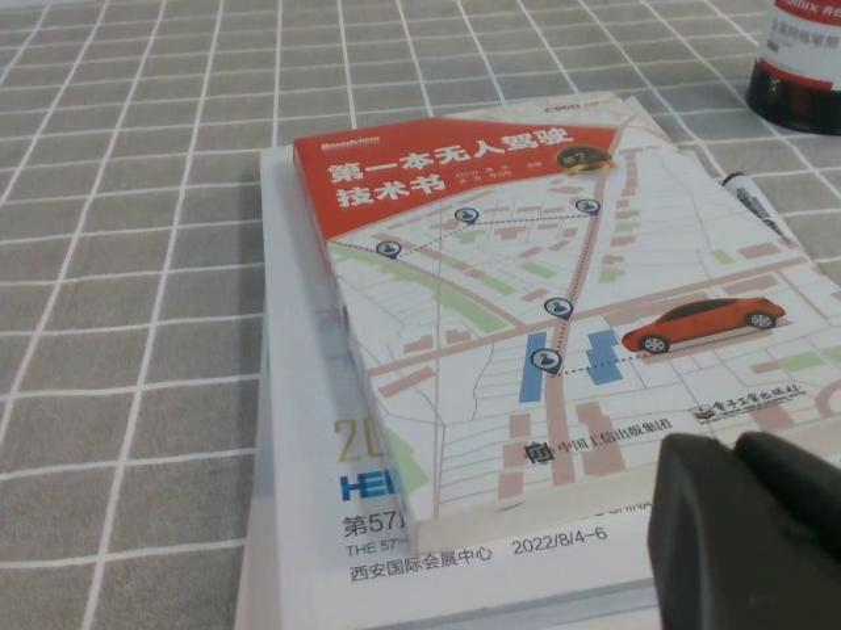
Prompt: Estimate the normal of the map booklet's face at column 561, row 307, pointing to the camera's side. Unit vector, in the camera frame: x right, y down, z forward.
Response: [-0.05, -0.77, -0.64]

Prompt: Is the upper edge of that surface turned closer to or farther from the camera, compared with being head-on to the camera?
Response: Farther.

